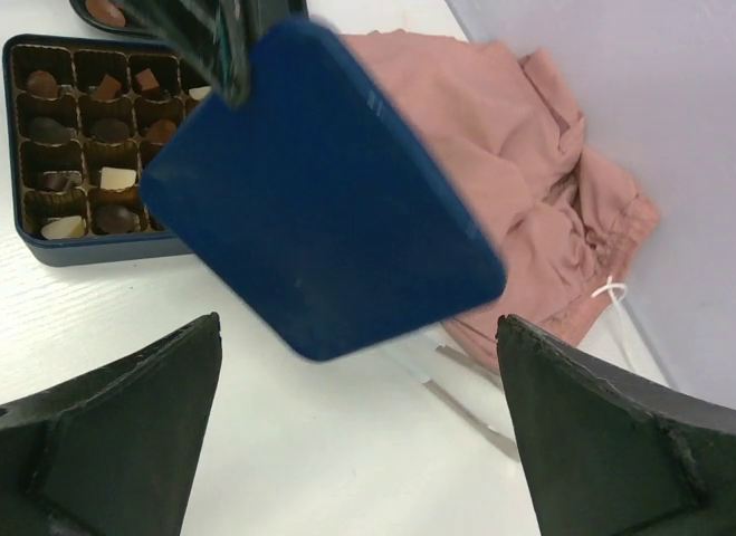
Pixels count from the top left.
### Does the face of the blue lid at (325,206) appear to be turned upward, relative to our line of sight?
No.

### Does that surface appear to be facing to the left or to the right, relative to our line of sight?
To the left.

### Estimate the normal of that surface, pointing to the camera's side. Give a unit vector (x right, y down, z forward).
(-0.26, 0.59, -0.76)

